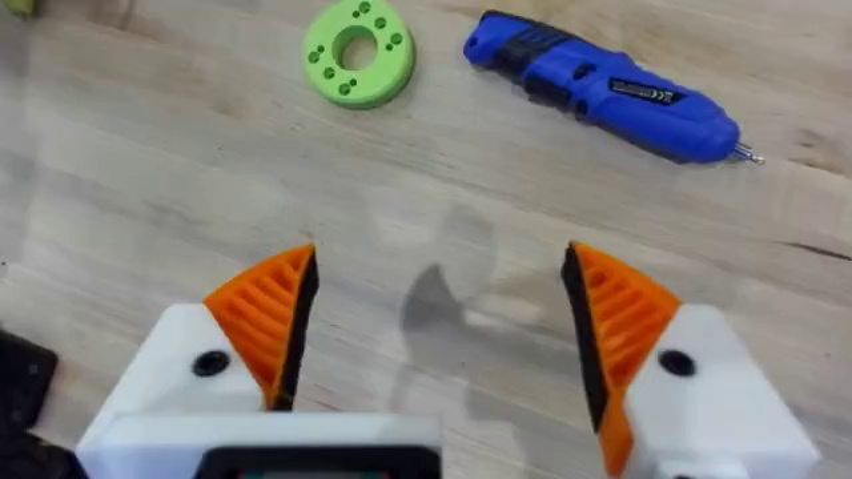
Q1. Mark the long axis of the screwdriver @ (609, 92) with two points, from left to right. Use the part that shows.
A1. (472, 28) and (762, 164)

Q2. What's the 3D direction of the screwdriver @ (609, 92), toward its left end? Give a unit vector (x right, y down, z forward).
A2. (-0.85, -0.49, 0.19)

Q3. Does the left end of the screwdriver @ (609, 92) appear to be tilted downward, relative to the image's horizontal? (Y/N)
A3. N

